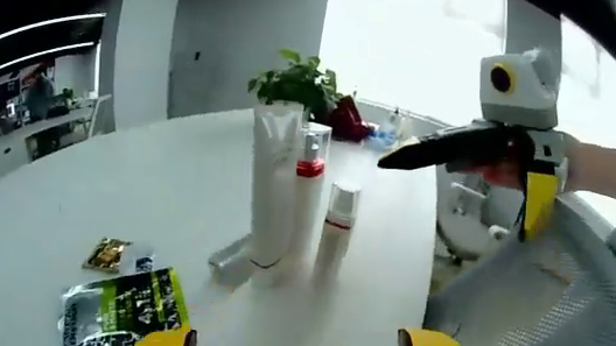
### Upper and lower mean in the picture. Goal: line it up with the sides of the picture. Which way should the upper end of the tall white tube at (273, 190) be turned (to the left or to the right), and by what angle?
Turn it 4 deg to the left.

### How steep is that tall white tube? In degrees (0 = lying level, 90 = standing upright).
88 deg.

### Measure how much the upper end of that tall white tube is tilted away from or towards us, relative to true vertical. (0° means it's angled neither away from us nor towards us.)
0 deg.

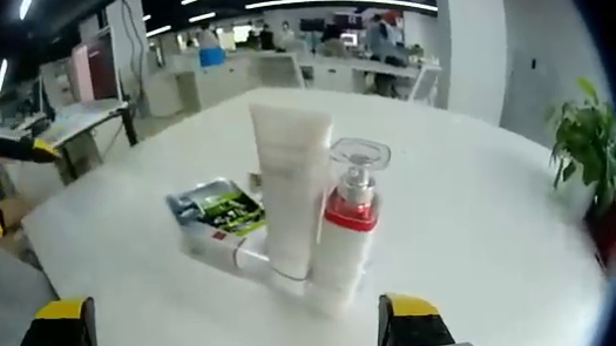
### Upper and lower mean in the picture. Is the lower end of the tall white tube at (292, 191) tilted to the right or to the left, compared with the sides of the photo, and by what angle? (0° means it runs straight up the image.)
1 deg to the left.

